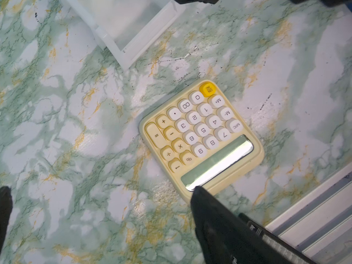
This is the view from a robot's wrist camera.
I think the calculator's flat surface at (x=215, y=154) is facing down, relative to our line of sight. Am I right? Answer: yep
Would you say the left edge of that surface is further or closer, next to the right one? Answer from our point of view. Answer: closer
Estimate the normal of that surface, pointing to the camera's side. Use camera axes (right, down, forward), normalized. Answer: [0.28, 0.14, -0.95]
